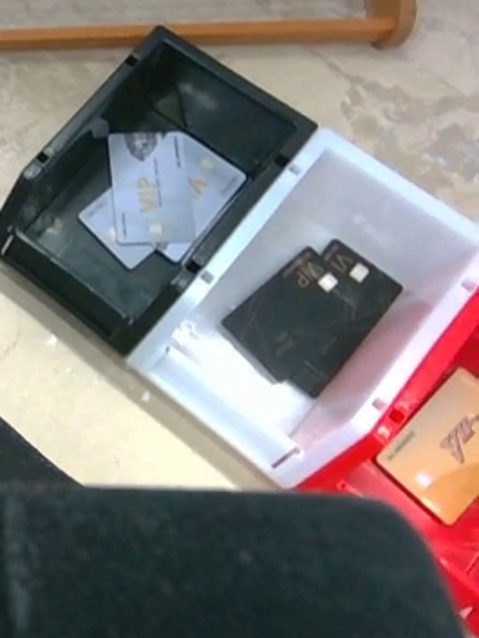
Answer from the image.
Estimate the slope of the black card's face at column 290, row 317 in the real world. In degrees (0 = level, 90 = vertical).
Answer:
2°.
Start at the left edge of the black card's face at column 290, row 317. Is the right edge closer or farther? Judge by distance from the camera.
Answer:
Farther.
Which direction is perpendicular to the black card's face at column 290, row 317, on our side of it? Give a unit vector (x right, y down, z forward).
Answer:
[0.33, -0.23, -0.91]
